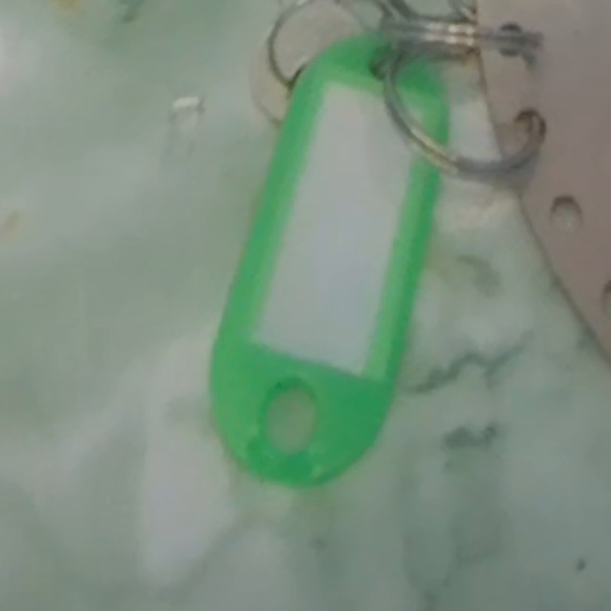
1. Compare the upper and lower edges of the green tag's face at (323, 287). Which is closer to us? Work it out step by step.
Normal (right, down, forward): [-0.06, -0.25, -0.97]
Result: lower
